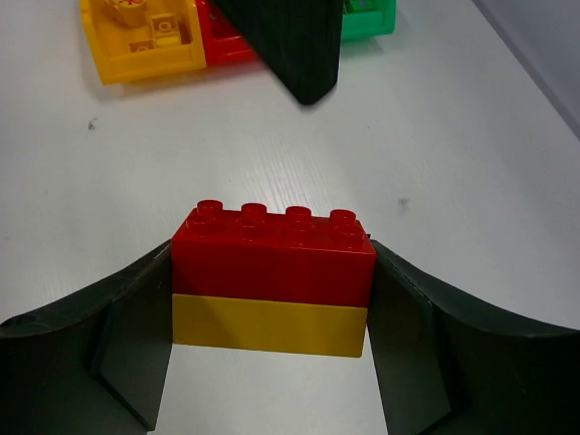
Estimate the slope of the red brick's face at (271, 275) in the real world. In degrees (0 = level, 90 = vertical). 35 degrees
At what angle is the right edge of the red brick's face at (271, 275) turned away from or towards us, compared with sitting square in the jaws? 2 degrees towards us
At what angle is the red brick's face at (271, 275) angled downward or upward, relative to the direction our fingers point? 41 degrees upward
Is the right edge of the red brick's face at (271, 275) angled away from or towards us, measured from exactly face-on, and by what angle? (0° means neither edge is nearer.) 3 degrees towards us
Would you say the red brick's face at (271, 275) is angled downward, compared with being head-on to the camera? yes
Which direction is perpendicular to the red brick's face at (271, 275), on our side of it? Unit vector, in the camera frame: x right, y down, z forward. (0.00, 0.21, -0.98)
